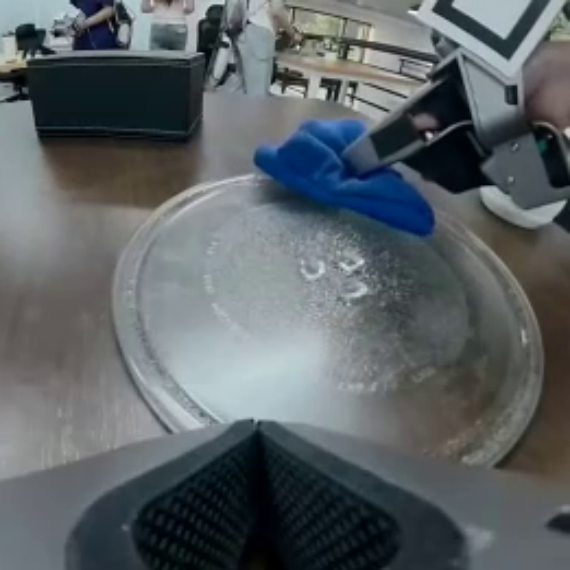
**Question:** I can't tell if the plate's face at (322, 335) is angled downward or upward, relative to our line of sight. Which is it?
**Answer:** Up.

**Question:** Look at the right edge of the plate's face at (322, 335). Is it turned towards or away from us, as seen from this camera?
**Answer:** Away.

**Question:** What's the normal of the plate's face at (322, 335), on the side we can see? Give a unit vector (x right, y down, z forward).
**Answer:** (0.16, -0.72, -0.68)

